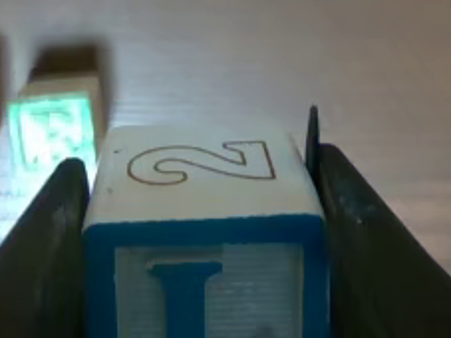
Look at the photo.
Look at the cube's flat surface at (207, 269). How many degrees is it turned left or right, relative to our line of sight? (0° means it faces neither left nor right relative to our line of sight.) right by 6 degrees
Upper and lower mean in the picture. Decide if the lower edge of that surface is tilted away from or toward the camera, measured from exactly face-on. away
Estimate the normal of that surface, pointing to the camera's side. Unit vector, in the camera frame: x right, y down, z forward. (0.12, 0.31, -0.94)
